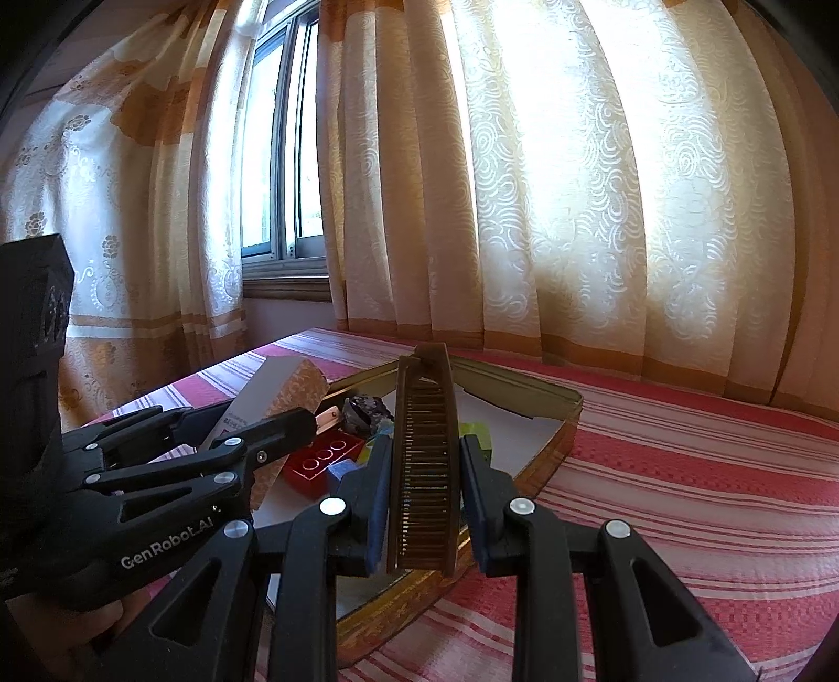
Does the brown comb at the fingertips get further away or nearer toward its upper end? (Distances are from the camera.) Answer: Further away.
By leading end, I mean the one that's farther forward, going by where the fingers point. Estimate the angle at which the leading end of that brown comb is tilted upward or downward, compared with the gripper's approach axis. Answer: 36° up.
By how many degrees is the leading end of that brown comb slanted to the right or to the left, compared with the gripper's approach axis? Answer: 0°.
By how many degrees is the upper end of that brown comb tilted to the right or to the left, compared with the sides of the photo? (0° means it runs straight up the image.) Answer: 0°.
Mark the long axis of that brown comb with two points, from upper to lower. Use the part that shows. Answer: [424, 342] and [425, 575]
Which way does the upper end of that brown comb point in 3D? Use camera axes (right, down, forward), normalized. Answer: (0.01, -0.74, 0.68)
